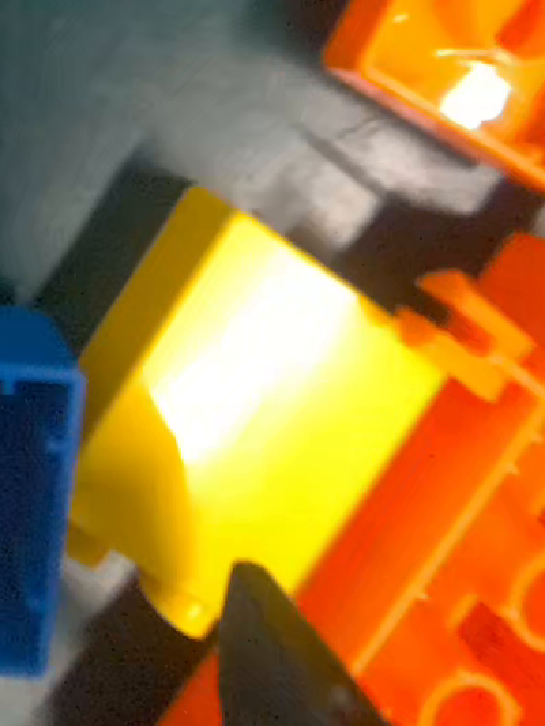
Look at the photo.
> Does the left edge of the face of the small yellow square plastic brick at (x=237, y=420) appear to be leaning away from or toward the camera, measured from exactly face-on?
toward
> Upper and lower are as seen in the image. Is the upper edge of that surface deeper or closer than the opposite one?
closer
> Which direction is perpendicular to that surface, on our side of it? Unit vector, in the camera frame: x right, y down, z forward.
(0.40, 0.36, -0.84)
